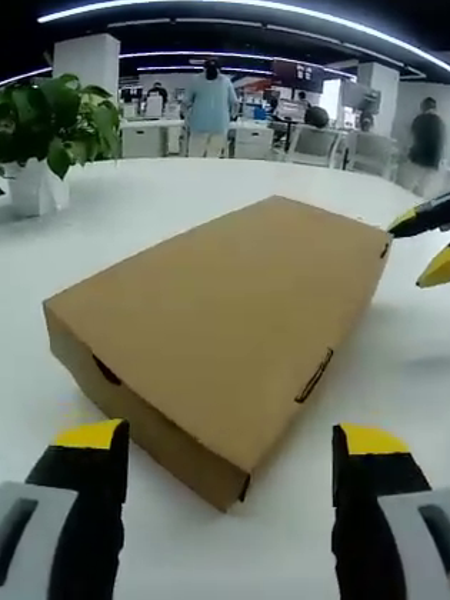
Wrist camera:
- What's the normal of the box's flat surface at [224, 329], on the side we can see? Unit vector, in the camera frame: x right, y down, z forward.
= (0.09, -0.79, -0.60)
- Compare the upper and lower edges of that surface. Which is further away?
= Upper
